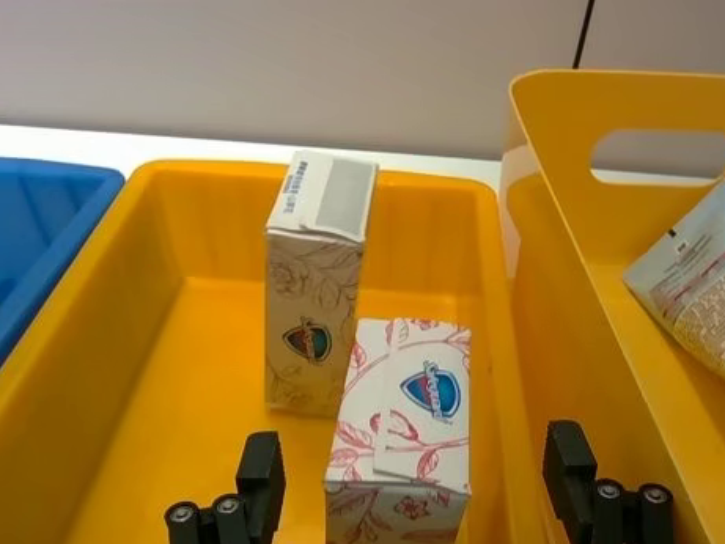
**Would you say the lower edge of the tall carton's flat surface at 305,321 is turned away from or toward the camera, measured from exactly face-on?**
away

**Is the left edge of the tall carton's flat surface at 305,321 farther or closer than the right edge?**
farther

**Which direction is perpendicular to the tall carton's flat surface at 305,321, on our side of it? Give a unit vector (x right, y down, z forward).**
[-0.16, 0.60, -0.78]

